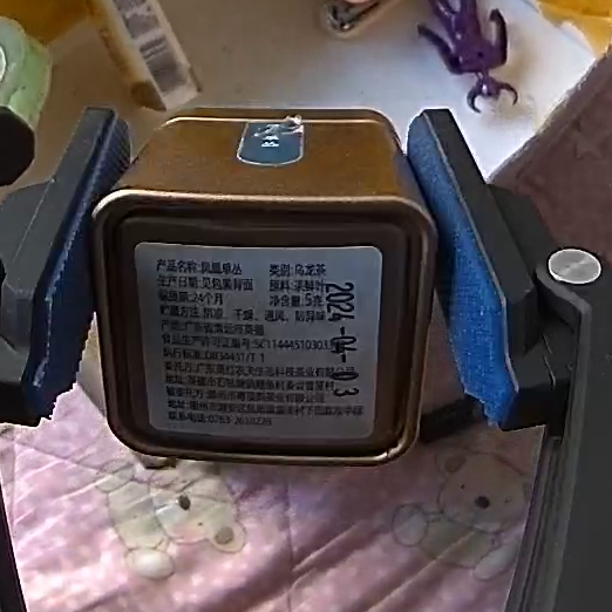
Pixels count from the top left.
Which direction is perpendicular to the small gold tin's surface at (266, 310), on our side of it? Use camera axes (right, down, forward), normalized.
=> (0.02, 0.37, -0.93)
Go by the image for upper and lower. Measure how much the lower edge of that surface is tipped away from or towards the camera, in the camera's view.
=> 22° away from the camera
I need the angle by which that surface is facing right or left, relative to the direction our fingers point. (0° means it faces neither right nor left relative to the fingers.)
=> 3° left
